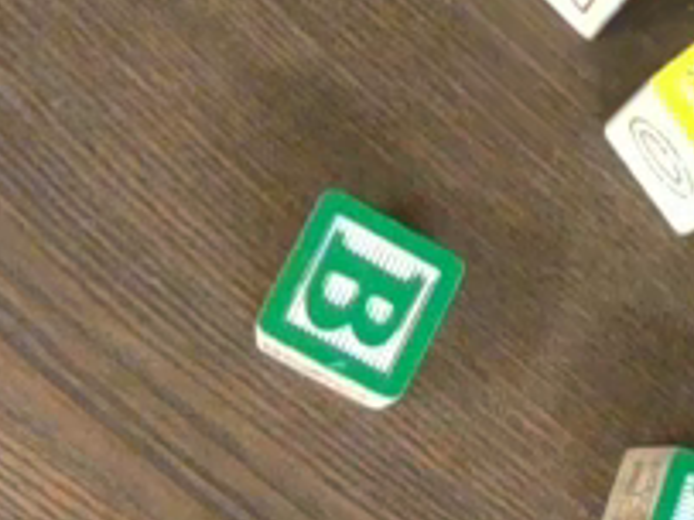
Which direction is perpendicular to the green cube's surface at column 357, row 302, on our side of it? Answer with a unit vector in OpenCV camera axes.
(0.04, -0.14, -0.99)
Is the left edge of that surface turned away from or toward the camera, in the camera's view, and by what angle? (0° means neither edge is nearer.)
3° toward
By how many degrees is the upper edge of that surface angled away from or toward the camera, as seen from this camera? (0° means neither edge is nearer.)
6° away
